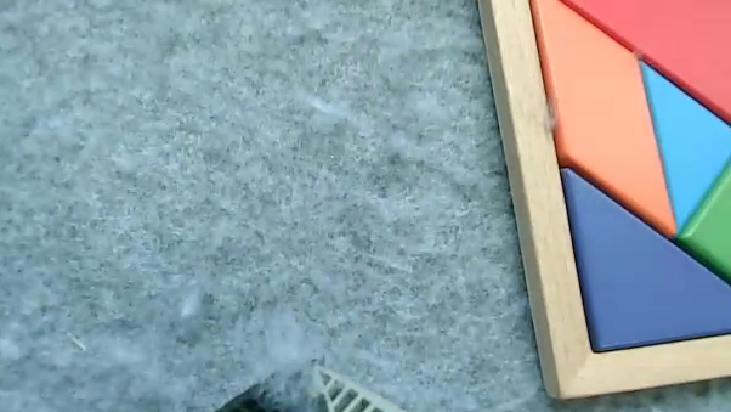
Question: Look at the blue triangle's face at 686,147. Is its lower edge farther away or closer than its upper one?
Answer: closer

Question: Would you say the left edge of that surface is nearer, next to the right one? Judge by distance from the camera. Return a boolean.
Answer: true

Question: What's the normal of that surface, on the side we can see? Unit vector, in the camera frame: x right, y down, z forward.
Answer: [0.08, -0.30, -0.95]

